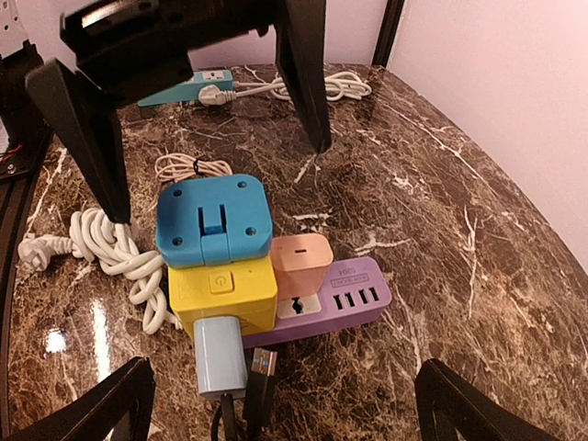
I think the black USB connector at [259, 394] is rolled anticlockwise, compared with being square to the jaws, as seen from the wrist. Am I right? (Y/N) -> N
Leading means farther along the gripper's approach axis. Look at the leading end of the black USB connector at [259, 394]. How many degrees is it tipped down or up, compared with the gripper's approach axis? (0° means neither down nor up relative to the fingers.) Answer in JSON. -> {"direction": "up", "degrees": 53}
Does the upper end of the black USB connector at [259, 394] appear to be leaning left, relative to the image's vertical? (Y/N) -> N
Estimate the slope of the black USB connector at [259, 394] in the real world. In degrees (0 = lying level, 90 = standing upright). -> 31 degrees
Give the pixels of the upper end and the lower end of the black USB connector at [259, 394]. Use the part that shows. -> [266, 349] and [252, 439]
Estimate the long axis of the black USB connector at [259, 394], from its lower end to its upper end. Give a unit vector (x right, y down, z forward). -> (0.14, -0.97, 0.20)
